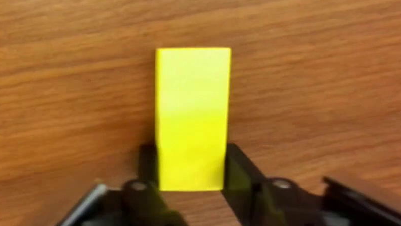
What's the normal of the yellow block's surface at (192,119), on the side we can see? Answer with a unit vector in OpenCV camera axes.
(0.16, 0.18, -0.97)

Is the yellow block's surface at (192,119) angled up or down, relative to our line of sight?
Down.

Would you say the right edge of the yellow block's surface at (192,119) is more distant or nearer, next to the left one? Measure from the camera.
More distant.

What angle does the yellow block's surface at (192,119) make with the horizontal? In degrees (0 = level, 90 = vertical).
2°.

